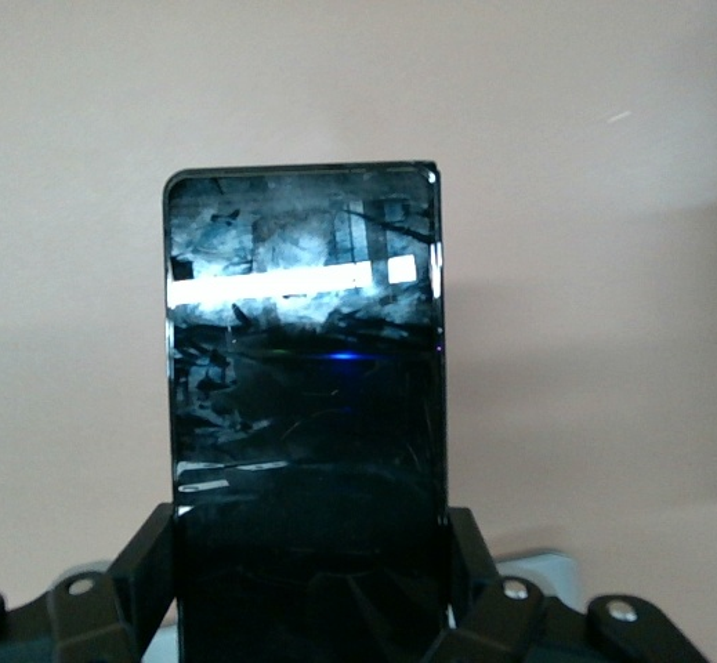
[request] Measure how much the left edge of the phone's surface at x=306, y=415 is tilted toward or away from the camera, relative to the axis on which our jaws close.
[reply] 2° away
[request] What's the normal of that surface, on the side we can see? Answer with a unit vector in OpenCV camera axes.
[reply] x=-0.02, y=-0.05, z=-1.00
